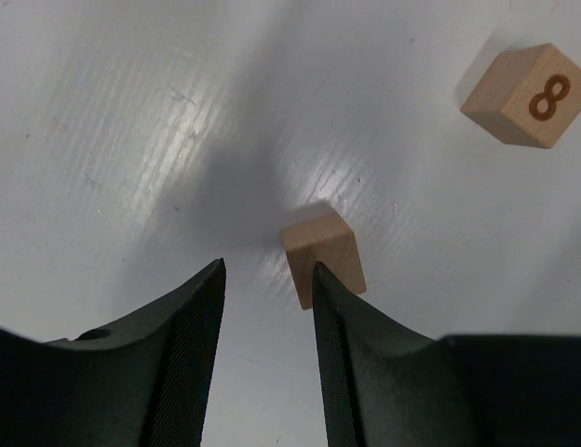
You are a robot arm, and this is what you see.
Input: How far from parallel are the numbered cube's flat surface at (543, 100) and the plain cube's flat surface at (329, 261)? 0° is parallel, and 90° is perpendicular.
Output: 4°
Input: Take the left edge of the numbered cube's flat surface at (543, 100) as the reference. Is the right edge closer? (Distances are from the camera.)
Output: no
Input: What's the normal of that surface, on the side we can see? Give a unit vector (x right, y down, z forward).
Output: x=0.08, y=0.30, z=-0.95
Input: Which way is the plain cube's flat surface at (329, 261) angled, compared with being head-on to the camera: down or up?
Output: down
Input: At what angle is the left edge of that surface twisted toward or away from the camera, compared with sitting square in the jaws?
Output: 0°
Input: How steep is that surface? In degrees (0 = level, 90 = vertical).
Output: 6°
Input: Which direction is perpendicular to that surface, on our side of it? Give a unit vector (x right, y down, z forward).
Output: x=0.01, y=0.32, z=-0.95
